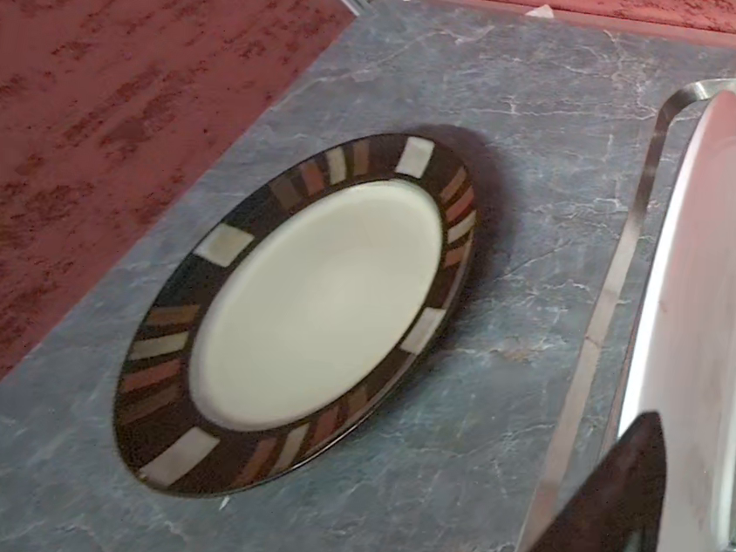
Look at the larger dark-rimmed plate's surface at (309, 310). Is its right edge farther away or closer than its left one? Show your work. Normal (right, down, forward): x=-0.62, y=-0.42, z=-0.66
Result: Closer
